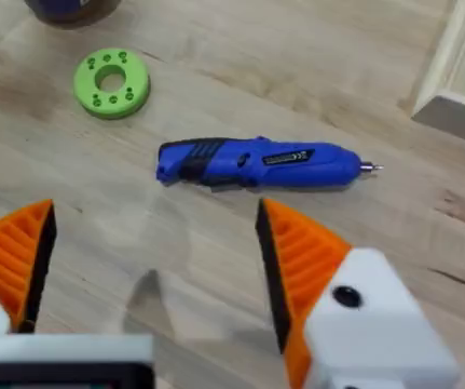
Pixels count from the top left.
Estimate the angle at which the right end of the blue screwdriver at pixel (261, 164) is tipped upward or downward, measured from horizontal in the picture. 2 deg downward
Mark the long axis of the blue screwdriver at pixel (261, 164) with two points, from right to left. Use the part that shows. (382, 168) and (157, 160)
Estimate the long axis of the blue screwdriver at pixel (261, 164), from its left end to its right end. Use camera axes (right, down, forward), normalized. [1.00, 0.05, 0.04]
